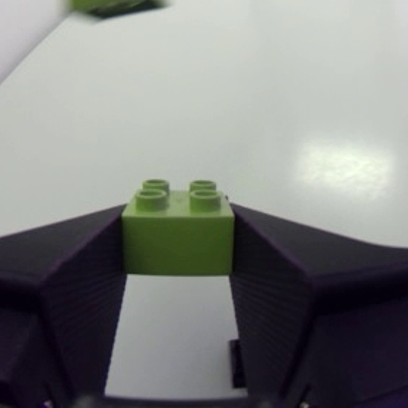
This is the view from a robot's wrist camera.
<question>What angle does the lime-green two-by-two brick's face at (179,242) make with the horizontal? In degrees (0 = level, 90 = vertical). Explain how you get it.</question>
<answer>Normal (right, down, forward): (0.06, 0.30, -0.95)
Up: (-0.27, -0.47, -0.84)
Result: 50 degrees</answer>
